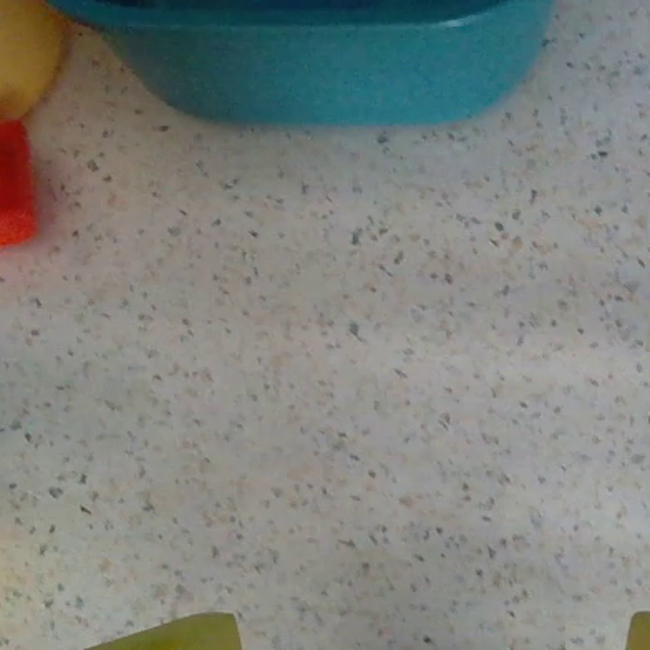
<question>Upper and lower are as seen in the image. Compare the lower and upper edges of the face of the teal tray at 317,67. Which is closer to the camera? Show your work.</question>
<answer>Normal (right, down, forward): [-0.02, 1.00, -0.09]
Result: Upper</answer>
